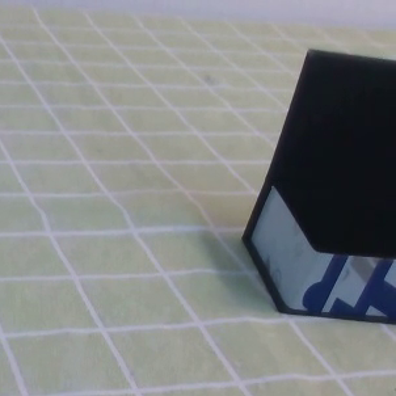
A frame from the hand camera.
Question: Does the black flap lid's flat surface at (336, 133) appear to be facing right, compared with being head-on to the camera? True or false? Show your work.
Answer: Normal (right, down, forward): [0.13, 0.20, -0.97]
Result: true

